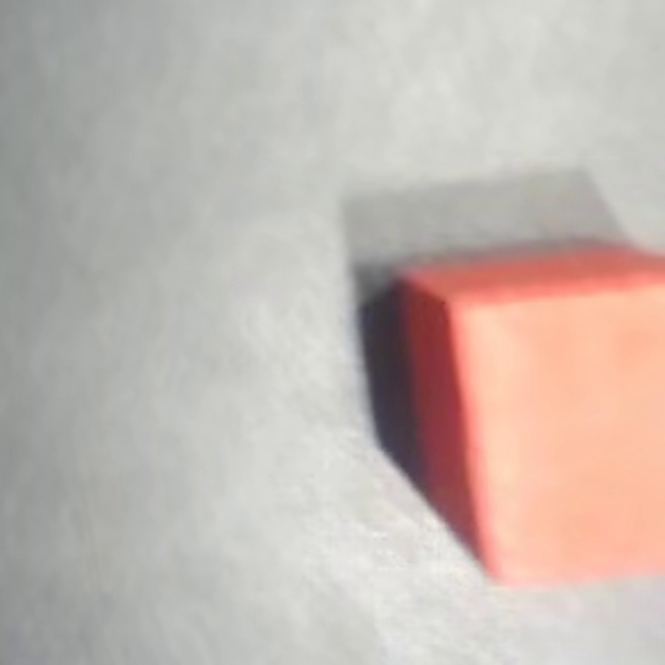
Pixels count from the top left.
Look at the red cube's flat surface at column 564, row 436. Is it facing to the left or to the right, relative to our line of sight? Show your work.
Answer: Normal (right, down, forward): x=0.13, y=0.13, z=-0.98
Result: right
